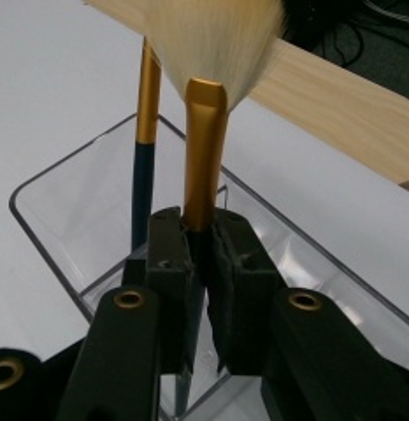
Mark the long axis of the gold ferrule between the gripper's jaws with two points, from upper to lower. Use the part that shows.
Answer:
<209, 79> and <199, 231>
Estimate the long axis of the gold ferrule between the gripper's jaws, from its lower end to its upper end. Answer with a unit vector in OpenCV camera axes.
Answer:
(0.06, -0.90, -0.44)
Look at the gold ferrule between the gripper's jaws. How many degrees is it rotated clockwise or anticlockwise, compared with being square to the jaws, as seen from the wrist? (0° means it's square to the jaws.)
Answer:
0 degrees
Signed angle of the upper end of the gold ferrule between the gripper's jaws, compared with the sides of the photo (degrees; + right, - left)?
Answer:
4
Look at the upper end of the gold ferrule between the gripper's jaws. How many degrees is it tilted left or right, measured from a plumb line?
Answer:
Right by 5 degrees
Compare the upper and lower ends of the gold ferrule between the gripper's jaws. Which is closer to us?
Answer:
The upper end
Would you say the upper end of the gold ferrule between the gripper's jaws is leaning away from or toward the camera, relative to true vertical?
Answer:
Away from the camera
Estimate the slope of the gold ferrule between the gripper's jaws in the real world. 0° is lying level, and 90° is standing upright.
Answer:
59 degrees
